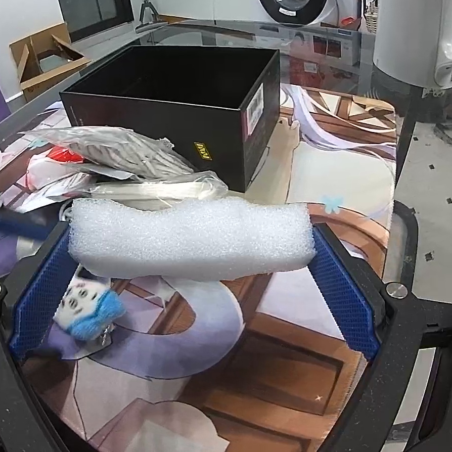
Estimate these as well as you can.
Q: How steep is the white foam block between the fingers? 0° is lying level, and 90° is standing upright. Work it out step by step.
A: Ends: left <69, 239>; right <313, 234>
Axis, right to left (right, down, forward): [-1.00, 0.04, -0.04]
Up: [-0.06, -0.62, -0.78]
Result: 4 degrees
